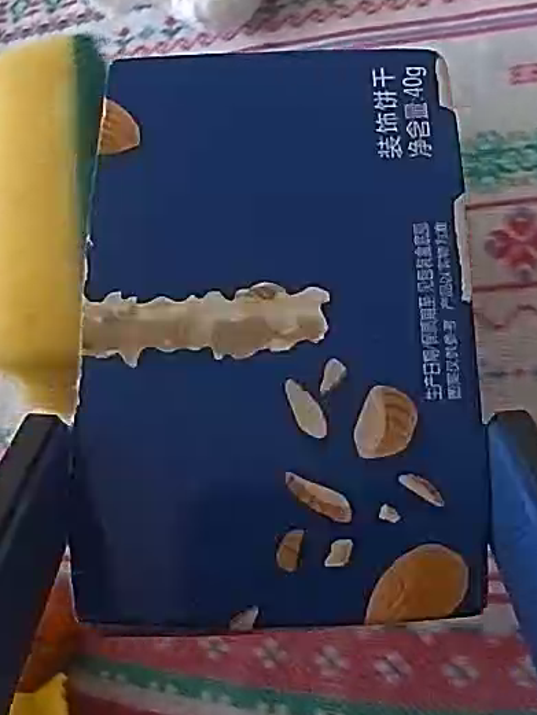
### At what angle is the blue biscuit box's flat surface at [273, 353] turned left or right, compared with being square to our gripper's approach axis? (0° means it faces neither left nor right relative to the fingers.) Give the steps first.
Normal (right, down, forward): (0.01, -0.22, -0.98)
Fingers: (0.01, -0.41, 0.91)
Result: 2° right.

